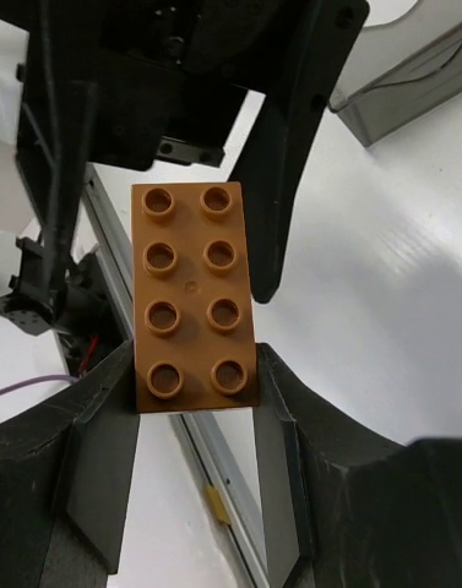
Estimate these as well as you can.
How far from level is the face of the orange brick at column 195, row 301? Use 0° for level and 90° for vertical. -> 41 deg
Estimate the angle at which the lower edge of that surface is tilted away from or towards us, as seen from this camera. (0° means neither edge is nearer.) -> 15 deg towards
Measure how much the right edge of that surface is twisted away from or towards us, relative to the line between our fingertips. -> 2 deg away
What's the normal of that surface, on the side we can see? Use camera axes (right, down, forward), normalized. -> (0.06, -0.27, -0.96)
